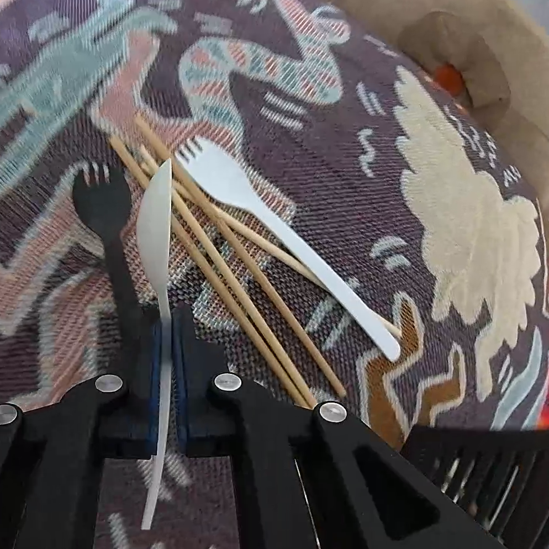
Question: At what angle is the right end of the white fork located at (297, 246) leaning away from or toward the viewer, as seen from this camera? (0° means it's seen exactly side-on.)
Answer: 7 degrees away from the viewer

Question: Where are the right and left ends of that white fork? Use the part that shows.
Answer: (400, 356) and (184, 142)

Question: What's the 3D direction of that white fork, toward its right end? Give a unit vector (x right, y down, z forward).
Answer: [0.71, 0.69, 0.10]

